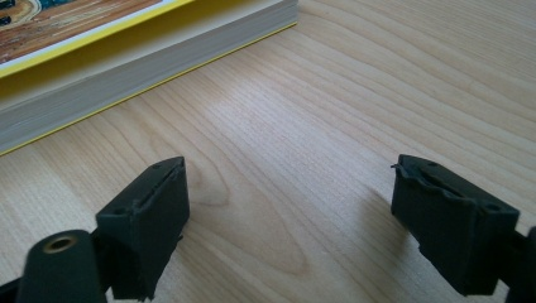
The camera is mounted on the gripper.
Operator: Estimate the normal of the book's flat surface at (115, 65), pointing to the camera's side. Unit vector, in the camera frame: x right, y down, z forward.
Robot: [0.57, 0.69, -0.45]
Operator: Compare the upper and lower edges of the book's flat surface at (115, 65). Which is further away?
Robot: lower
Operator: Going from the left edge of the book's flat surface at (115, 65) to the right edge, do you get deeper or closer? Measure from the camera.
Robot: deeper
